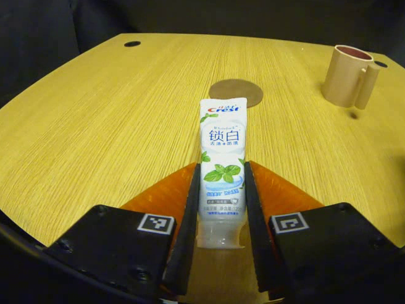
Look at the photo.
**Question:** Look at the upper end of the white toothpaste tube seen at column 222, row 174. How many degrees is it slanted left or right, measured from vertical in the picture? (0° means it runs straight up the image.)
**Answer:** 1° right

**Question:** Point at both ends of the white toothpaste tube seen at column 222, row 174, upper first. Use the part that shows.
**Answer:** column 223, row 97 and column 220, row 248

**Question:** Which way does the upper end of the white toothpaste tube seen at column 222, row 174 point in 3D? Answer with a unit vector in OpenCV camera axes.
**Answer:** [0.05, -0.99, 0.14]

